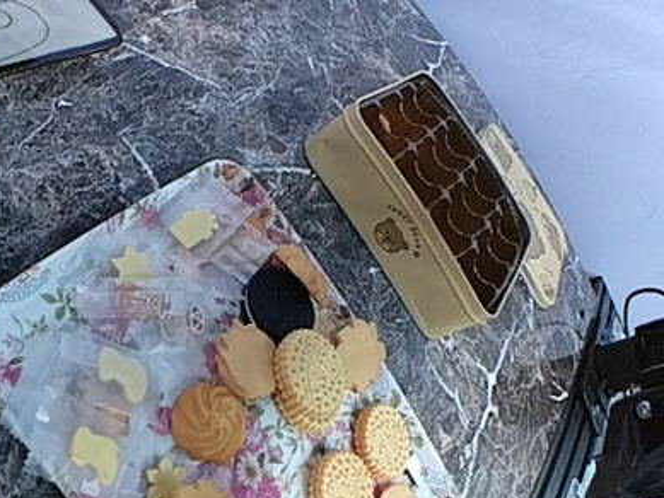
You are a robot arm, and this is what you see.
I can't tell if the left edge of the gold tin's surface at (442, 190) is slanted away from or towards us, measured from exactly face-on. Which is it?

Towards.

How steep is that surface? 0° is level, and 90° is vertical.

2 degrees.

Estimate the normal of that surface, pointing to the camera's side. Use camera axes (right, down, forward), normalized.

[0.68, -0.38, -0.63]

